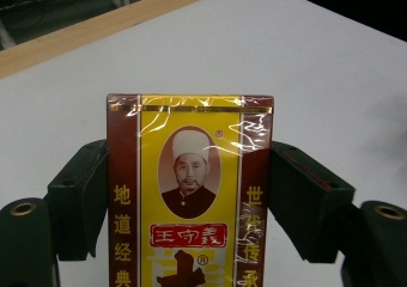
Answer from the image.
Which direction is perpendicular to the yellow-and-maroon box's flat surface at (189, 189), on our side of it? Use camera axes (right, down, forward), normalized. (0.17, 0.08, -0.98)
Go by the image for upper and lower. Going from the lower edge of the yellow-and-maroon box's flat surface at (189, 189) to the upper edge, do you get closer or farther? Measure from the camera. Closer.
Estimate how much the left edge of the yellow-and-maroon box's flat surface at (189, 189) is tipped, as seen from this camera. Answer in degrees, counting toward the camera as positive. 7
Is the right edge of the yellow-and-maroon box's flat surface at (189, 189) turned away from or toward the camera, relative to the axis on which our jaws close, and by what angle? 1° away from the camera.
